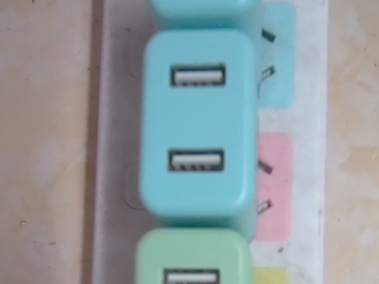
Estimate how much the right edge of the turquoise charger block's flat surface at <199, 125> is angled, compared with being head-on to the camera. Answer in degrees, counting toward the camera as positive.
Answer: 7
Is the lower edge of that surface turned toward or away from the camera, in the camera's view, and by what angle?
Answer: toward by 24 degrees
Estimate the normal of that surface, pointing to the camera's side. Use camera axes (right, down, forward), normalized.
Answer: x=-0.13, y=-0.38, z=-0.92
